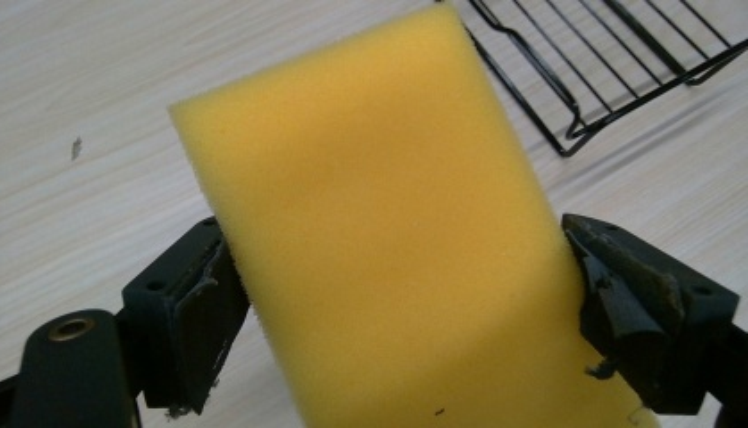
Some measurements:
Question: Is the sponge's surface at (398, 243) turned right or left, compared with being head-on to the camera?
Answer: right

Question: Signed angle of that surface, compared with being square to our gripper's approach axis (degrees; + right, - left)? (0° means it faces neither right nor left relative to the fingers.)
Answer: 7

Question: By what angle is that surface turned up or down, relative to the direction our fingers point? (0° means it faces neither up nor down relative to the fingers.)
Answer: 21° up

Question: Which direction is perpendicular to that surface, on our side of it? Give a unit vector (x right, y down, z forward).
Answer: [0.12, -0.07, -0.99]

